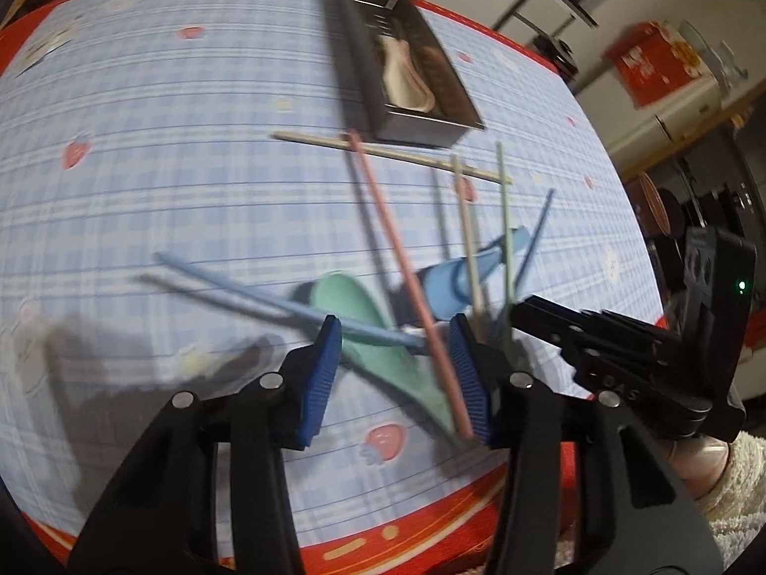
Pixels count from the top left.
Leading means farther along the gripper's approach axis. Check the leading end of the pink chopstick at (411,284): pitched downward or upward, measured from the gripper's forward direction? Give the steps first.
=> Ends: upper (351,129); lower (471,437)
Axis, lower to upper (right, down, forward): [-0.34, -0.92, 0.21]
Fingers: [0.03, -0.38, 0.92]
Result: up
